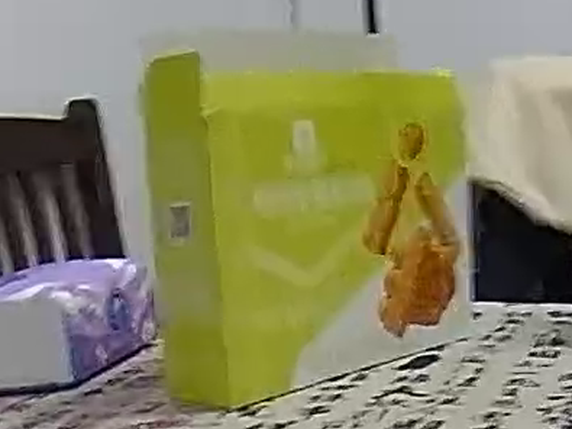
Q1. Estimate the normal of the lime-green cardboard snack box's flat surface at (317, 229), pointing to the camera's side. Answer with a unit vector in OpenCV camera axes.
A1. [0.72, 0.02, -0.69]

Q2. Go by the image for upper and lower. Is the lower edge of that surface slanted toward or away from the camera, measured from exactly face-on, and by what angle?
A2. Away by 3°.

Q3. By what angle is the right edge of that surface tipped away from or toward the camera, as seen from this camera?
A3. Away by 48°.

